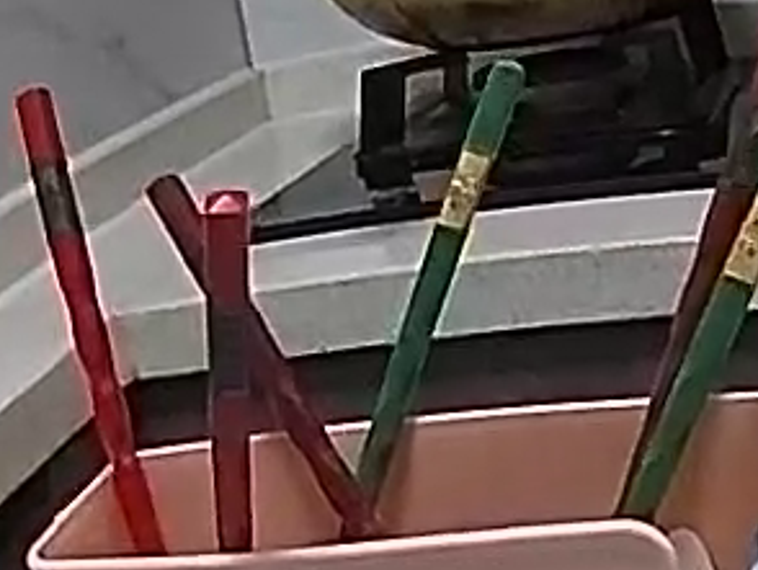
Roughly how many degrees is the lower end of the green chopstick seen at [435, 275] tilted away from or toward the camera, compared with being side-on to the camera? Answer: 6 degrees away
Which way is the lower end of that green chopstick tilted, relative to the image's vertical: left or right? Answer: left
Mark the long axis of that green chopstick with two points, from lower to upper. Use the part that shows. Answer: [365, 496] and [511, 58]
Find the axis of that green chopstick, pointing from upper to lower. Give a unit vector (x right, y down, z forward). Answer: [-0.28, 0.95, 0.11]
